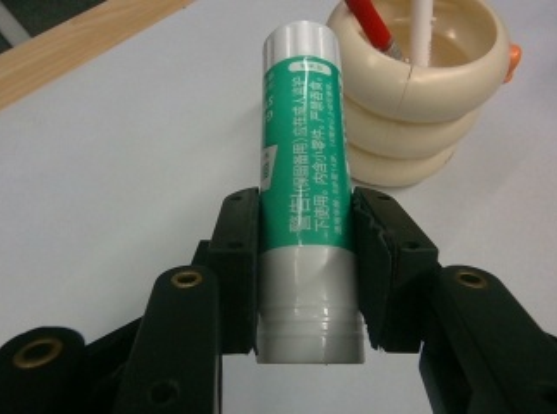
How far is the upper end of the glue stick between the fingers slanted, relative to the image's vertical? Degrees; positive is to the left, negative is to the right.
3

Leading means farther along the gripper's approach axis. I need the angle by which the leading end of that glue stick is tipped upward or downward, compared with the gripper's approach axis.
46° up

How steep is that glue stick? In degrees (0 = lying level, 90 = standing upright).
4°

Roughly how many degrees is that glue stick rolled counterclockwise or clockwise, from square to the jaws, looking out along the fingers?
1° CCW

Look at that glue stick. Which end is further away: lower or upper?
upper

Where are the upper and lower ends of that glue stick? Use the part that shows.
(297, 21) and (314, 363)

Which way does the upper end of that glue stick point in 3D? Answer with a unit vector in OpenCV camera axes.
(-0.01, -0.90, 0.43)

